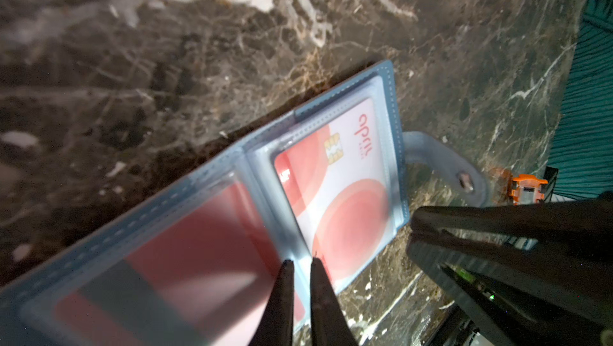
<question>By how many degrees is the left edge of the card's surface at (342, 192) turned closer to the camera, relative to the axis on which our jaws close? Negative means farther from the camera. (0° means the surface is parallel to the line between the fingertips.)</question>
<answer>30</answer>
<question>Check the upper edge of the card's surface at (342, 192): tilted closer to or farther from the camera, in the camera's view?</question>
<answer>Closer.</answer>
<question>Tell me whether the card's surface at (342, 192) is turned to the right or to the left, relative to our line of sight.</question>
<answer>Right.</answer>
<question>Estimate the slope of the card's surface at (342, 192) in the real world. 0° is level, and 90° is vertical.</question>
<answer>1 degree.</answer>
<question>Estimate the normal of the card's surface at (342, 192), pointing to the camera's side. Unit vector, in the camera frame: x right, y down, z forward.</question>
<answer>x=0.53, y=0.31, z=-0.79</answer>
